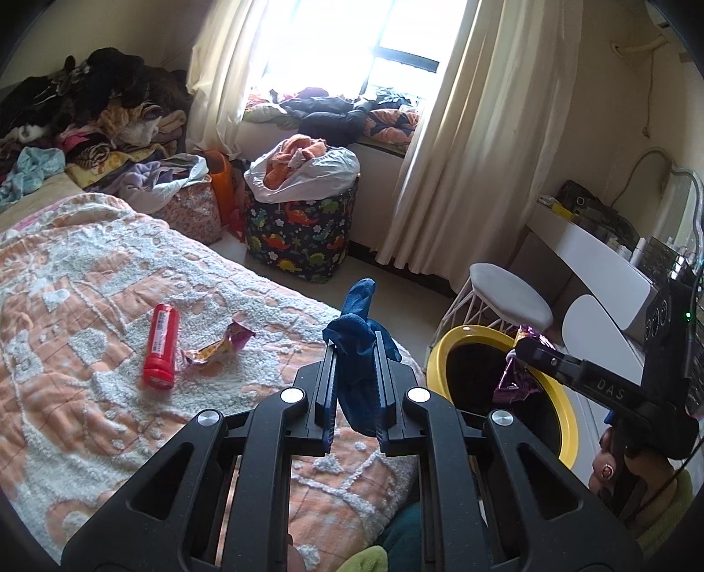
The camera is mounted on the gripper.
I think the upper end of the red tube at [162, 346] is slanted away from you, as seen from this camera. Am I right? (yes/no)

Yes

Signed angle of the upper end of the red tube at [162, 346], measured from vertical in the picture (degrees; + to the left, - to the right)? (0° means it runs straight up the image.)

-7

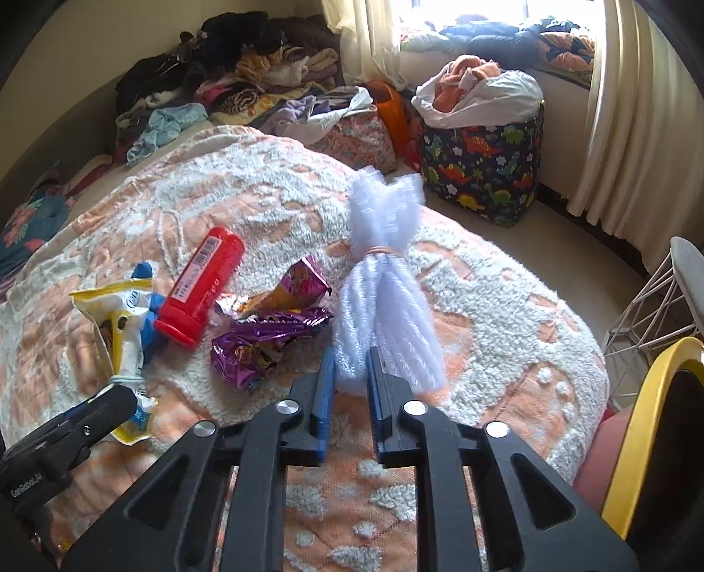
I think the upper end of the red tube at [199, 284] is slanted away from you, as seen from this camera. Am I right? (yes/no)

Yes

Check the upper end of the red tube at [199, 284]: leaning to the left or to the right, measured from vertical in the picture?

Right

